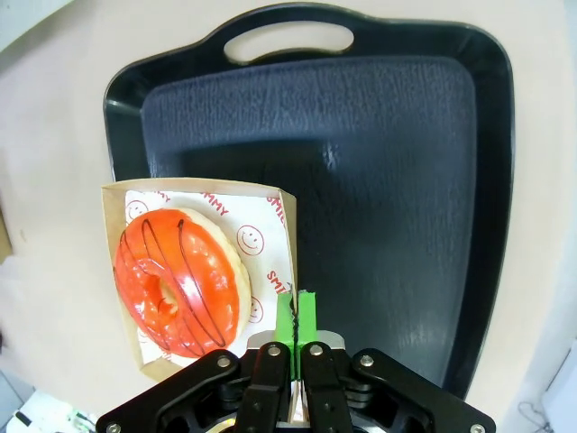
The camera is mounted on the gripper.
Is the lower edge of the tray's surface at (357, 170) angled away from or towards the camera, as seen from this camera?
Away.
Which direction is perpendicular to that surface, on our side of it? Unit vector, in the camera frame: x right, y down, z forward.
x=-0.19, y=0.31, z=-0.93
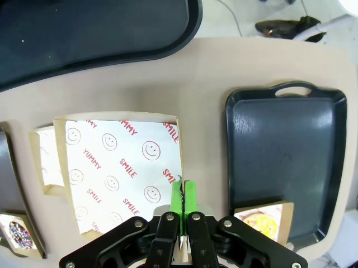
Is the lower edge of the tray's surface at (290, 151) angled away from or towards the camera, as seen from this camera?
Away.
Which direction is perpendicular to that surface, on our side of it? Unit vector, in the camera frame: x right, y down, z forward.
x=0.00, y=0.17, z=-0.99
